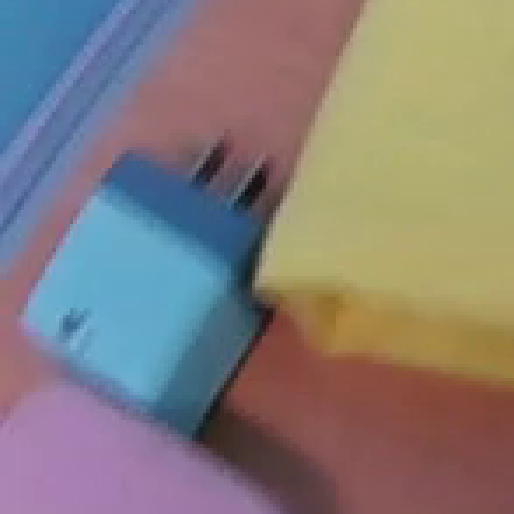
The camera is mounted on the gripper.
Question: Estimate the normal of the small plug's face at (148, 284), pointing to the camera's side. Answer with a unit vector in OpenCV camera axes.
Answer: [-0.28, -0.60, -0.75]

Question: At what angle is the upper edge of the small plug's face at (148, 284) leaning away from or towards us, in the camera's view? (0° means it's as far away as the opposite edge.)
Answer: 39° away from us

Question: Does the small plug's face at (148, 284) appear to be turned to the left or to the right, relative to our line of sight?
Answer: to the left

